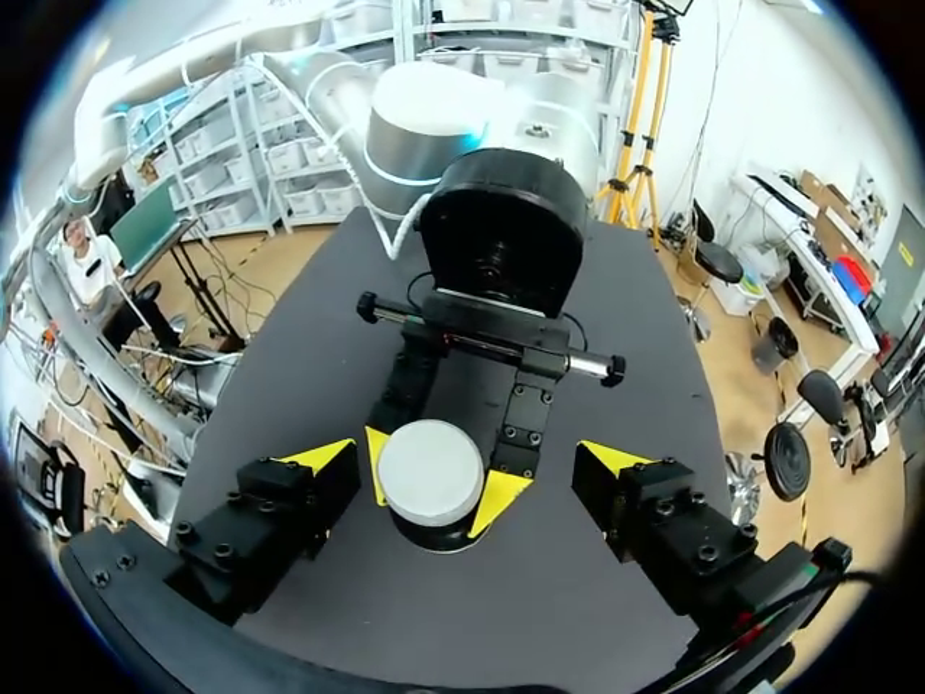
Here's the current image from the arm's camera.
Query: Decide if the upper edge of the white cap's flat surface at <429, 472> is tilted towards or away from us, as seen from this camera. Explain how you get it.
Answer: Normal (right, down, forward): (-0.01, -0.59, -0.81)
Result: Away from us.
